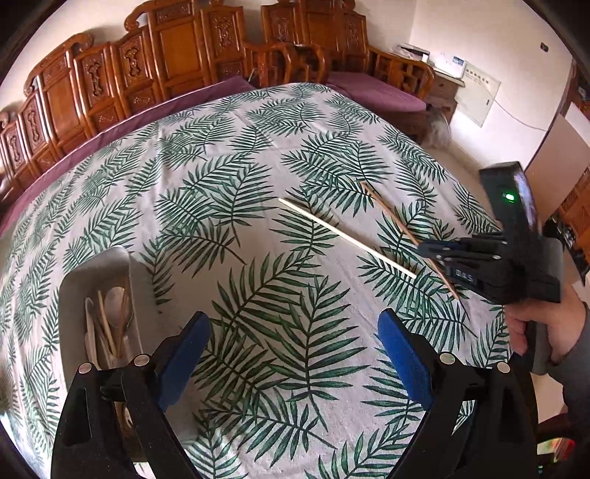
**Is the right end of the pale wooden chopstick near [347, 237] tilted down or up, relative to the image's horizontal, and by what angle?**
30 deg down

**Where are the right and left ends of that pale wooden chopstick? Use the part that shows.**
[415, 278] and [277, 198]

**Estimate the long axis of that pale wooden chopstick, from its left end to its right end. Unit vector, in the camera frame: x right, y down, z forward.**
[0.82, 0.49, -0.30]

